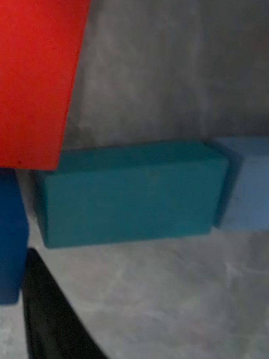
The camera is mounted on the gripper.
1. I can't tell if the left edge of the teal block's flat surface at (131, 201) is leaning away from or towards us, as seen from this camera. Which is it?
towards
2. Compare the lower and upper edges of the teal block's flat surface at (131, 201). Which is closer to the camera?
upper
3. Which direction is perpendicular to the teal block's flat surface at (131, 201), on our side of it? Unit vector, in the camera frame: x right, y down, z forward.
[0.50, 0.50, -0.71]
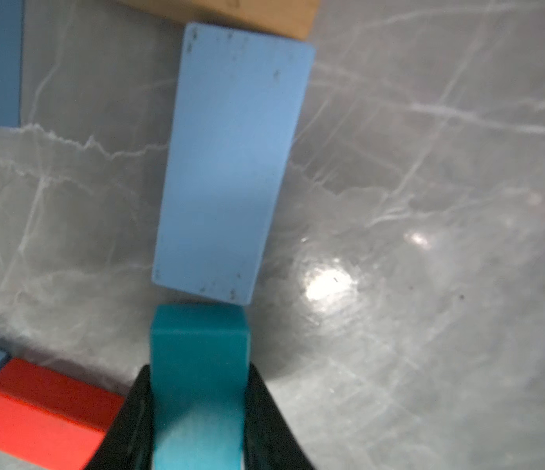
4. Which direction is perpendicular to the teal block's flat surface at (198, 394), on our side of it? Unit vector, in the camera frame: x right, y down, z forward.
[0.31, 0.16, -0.94]
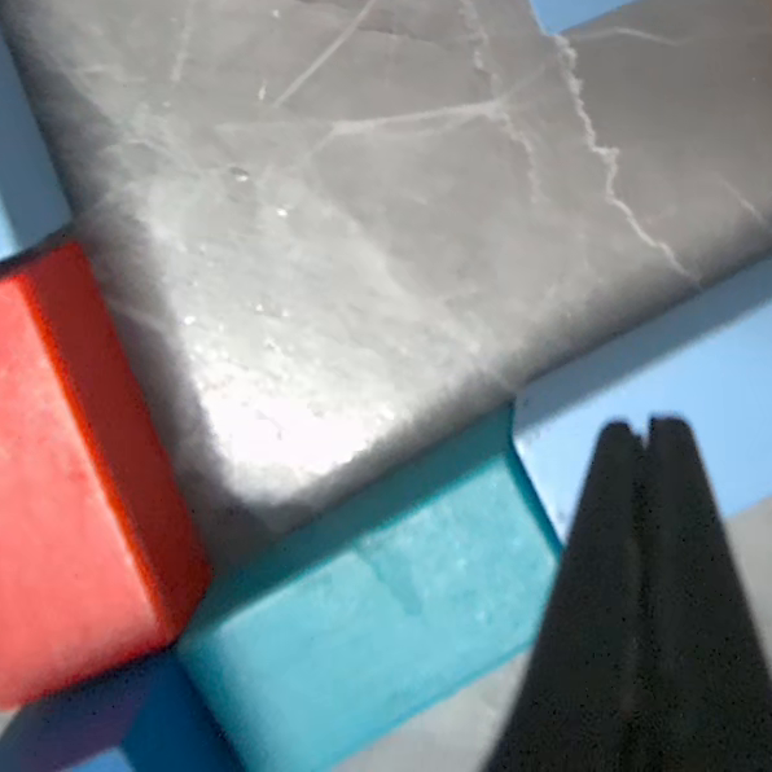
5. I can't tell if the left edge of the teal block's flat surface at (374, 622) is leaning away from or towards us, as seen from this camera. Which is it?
away
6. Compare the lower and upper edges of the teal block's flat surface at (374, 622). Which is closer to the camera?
upper
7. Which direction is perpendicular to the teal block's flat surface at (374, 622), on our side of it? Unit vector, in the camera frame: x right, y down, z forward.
[-0.14, 0.46, -0.88]
